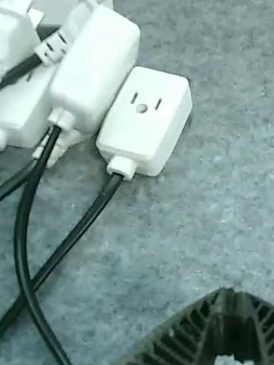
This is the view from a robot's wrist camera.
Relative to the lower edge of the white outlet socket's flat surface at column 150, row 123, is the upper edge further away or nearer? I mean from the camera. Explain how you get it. Normal (right, down, forward): (-0.11, -0.41, -0.91)
Result: Further away
